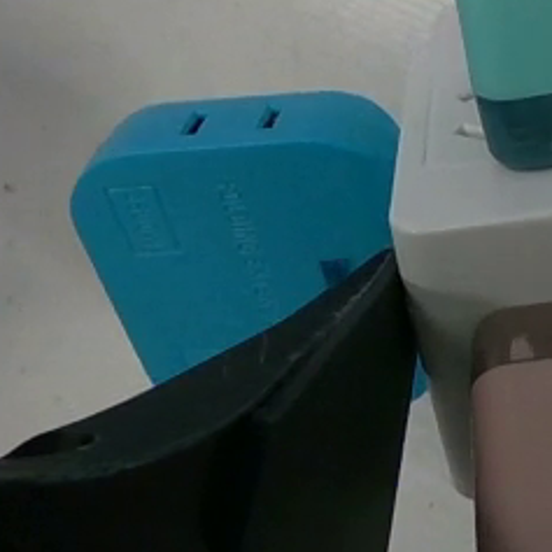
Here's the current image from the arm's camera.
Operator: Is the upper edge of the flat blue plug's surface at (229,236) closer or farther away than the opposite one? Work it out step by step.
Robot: Normal (right, down, forward): (-0.21, 0.62, -0.75)
Result: Closer.
